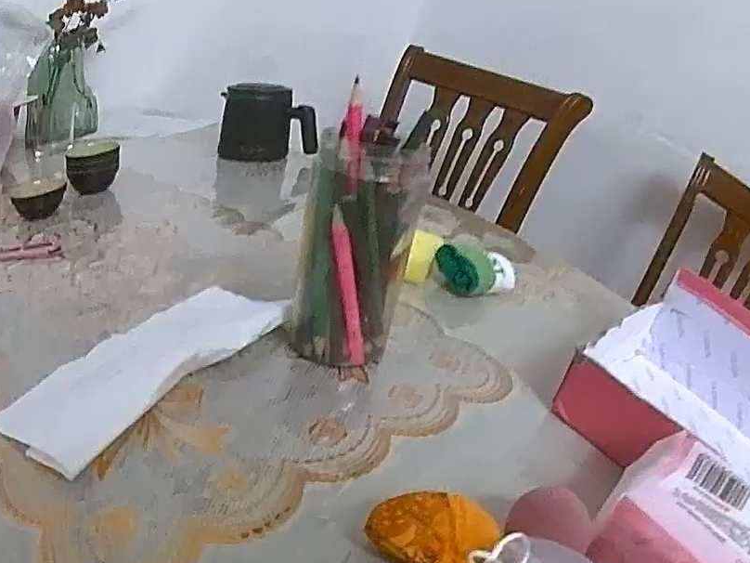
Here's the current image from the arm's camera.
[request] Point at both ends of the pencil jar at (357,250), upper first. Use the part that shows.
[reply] (381,137) and (335,366)
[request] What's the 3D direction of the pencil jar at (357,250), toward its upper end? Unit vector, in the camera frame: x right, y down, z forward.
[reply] x=0.19, y=-0.91, z=-0.37
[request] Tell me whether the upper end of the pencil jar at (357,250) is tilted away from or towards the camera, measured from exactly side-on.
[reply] towards the camera
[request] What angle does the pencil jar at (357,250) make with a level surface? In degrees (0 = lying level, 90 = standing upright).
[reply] 86 deg
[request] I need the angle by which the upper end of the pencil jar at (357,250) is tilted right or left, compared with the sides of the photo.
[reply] 11 deg right
